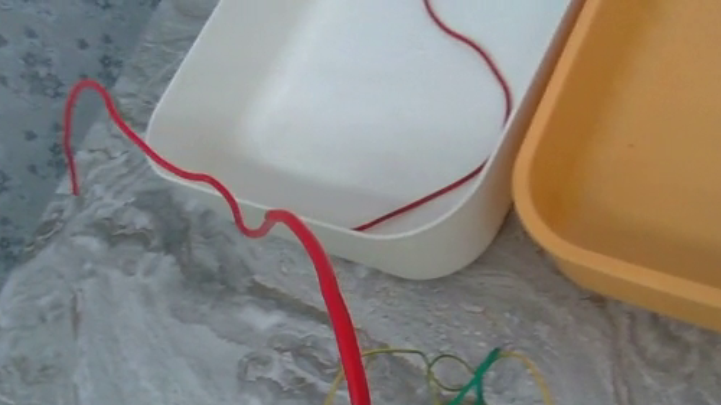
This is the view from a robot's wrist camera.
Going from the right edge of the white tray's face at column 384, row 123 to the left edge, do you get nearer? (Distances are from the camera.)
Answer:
no
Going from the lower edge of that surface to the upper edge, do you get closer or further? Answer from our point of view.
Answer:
further
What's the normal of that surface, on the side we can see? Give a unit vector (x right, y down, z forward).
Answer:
[-0.39, -0.51, -0.76]
